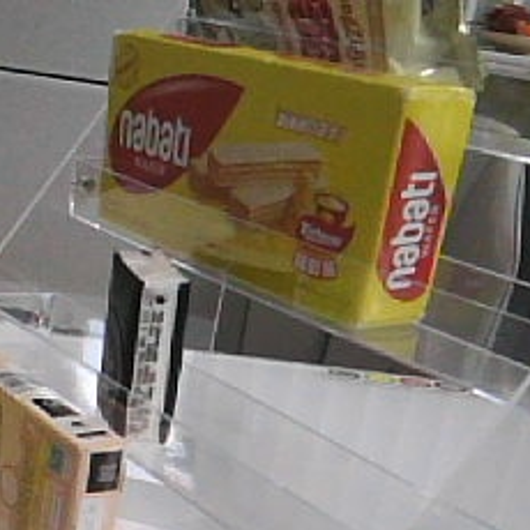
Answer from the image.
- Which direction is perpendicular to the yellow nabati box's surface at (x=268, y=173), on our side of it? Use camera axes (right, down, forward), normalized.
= [-0.76, 0.03, -0.65]
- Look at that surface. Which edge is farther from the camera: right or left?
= left
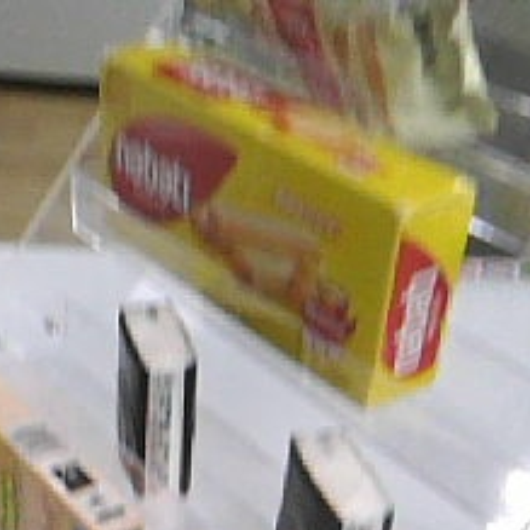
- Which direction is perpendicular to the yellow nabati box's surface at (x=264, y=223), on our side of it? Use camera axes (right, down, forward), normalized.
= [-0.77, 0.24, -0.59]
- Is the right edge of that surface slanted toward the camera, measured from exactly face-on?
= yep
